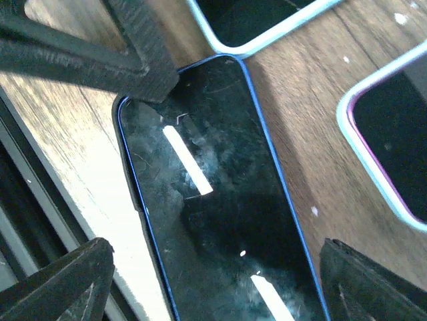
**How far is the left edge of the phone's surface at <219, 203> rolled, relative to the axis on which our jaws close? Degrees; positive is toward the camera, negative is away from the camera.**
-9

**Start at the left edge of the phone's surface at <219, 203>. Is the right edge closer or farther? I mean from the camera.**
closer

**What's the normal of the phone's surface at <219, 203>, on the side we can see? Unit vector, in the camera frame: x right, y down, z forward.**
(-0.17, 0.00, -0.99)

